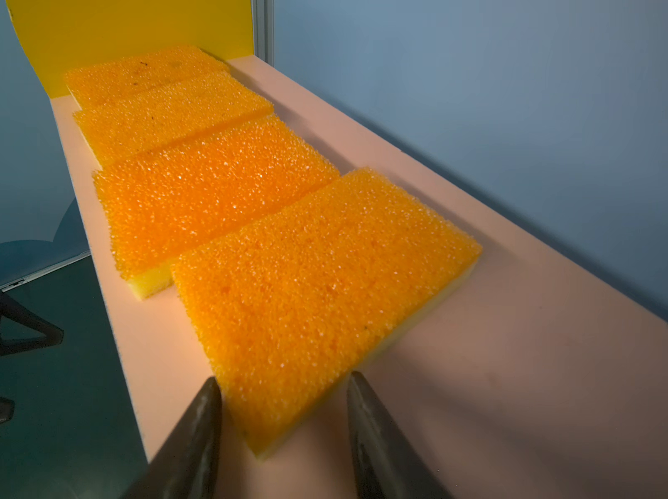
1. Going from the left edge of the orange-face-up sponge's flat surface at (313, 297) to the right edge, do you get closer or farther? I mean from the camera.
farther
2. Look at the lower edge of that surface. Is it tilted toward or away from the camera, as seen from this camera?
toward
